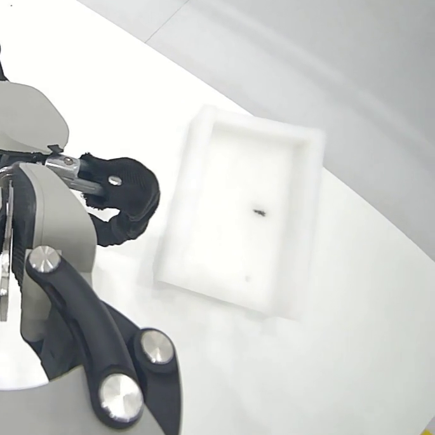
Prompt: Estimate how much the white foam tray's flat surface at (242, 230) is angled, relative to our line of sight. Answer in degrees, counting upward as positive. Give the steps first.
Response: Normal (right, down, forward): [0.34, -0.14, -0.93]
Result: 6

